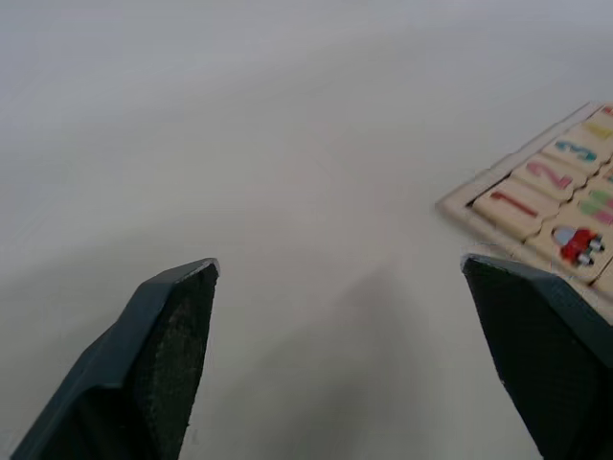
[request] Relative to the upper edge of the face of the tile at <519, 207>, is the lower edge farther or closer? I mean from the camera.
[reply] closer
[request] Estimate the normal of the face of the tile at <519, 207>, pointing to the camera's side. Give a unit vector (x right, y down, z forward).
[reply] (0.06, -0.70, -0.71)
